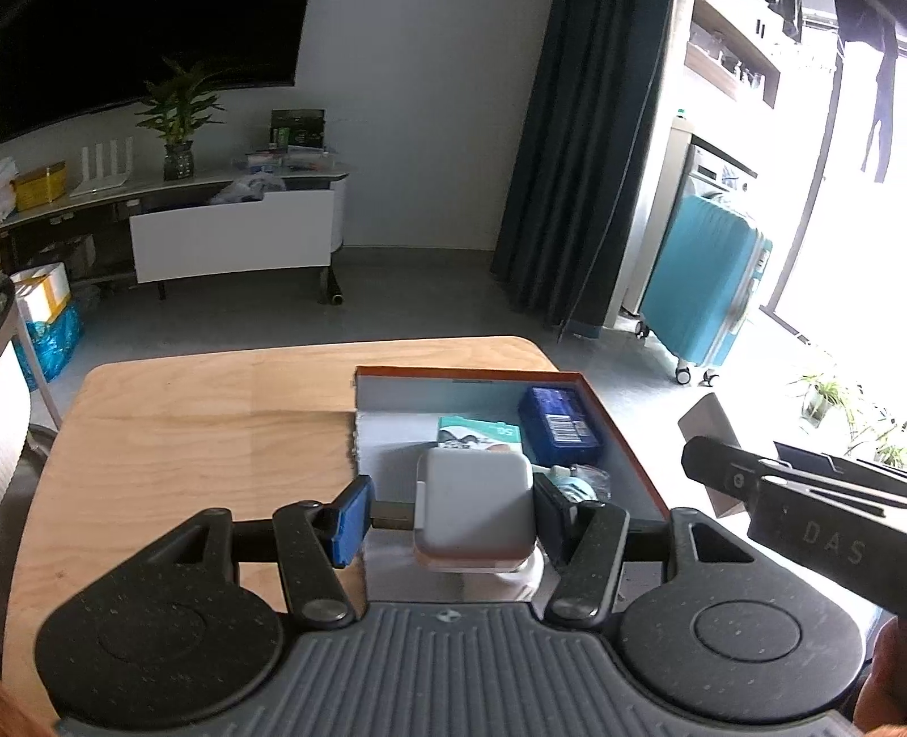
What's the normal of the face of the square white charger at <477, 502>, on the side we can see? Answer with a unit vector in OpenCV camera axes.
(-0.01, -0.66, -0.75)
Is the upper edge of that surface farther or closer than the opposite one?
farther
